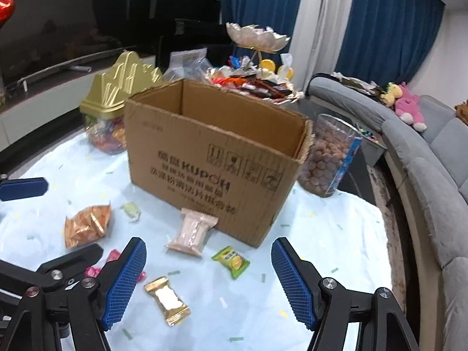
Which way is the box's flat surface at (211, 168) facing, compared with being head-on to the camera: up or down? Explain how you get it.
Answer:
Normal (right, down, forward): (-0.40, 0.52, -0.75)
Result: down
